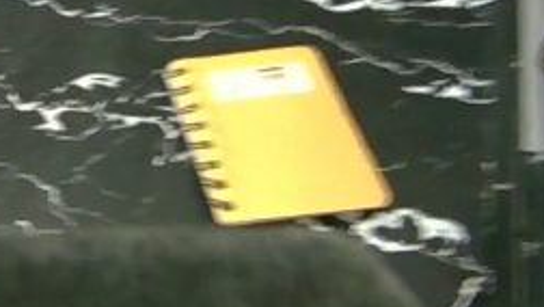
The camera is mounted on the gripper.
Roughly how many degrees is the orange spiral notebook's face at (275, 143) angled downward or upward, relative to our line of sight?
34 deg upward

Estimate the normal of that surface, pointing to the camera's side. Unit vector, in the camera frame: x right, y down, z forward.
[0.10, -0.55, -0.83]

